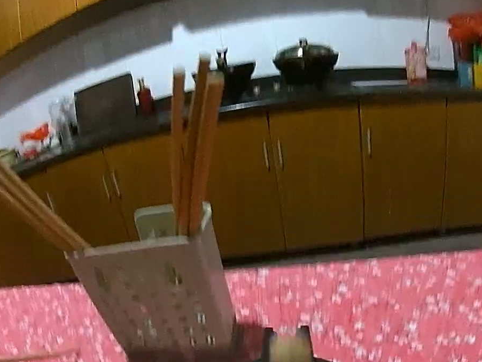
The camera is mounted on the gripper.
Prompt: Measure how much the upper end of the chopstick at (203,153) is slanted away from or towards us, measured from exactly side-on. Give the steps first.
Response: Ends: upper (217,72); lower (193,235)
Axis, lower to upper (right, down, forward): x=0.18, y=-0.80, z=-0.58
Result: Towards by 34°

